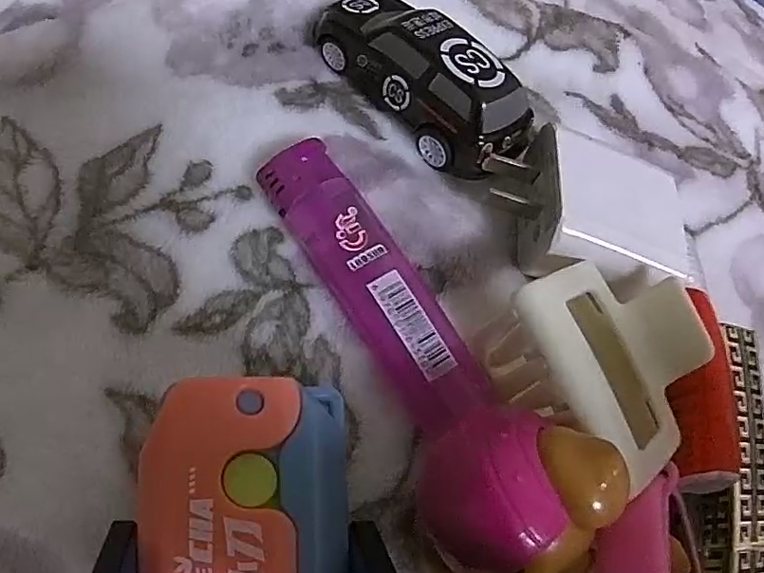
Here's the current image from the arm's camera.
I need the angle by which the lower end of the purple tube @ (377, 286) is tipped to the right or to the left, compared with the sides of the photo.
right by 35 degrees
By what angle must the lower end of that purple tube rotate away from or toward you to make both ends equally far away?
turn it away from me by 13 degrees
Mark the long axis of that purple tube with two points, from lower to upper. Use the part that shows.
(469, 426) and (278, 153)
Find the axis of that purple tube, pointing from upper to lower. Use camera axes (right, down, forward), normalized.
x=0.56, y=0.80, z=-0.20
